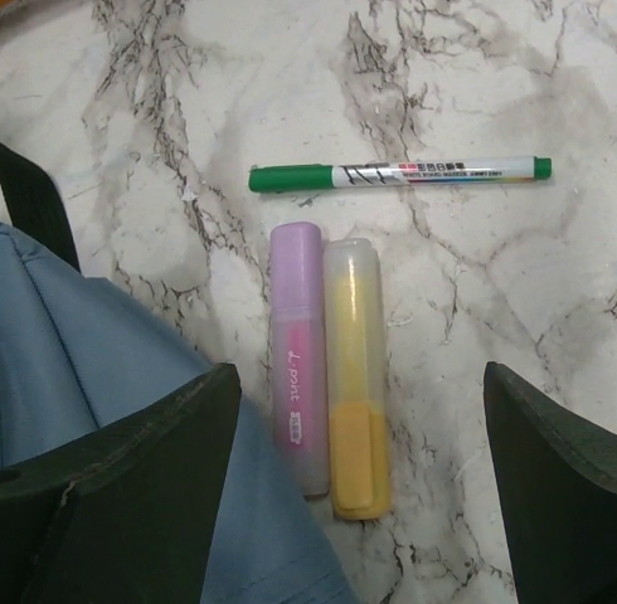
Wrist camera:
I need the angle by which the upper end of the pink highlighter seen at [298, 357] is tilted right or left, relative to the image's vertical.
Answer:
Left by 2°.
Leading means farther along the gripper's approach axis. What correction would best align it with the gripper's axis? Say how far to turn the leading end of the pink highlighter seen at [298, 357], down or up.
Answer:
Turn it down by 27°.
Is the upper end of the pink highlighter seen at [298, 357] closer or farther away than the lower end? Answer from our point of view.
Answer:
Farther away.
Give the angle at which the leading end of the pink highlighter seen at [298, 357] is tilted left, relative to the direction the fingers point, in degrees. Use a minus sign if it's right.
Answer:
4
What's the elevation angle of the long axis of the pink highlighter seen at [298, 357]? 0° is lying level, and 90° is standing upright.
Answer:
3°.
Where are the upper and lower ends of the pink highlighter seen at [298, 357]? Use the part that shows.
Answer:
[294, 223] and [303, 496]
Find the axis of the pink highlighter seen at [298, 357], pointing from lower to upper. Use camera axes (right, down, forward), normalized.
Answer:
x=-0.04, y=-0.97, z=0.24
